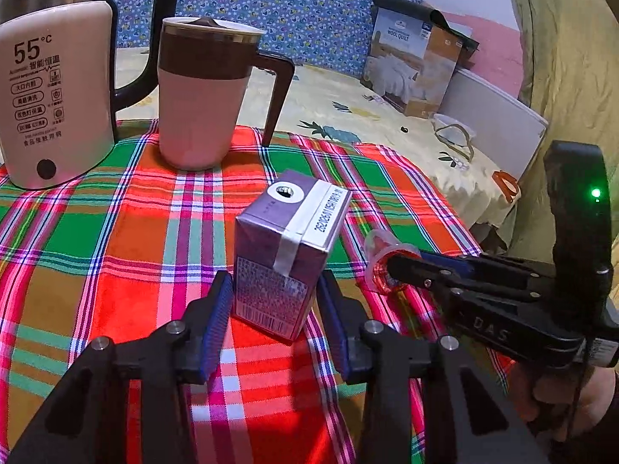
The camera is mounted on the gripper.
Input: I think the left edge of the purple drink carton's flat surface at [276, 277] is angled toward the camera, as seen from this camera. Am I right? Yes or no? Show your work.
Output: Normal (right, down, forward): [-0.22, 0.51, -0.83]
Result: No.
